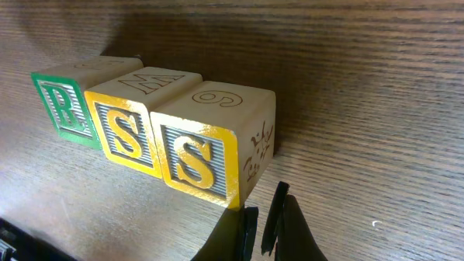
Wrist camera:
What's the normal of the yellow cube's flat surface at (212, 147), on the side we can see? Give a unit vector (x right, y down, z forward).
x=-0.45, y=0.47, z=-0.76
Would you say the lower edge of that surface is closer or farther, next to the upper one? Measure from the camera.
farther
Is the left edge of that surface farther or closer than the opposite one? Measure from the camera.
farther
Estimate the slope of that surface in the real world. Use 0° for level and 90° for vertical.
1°
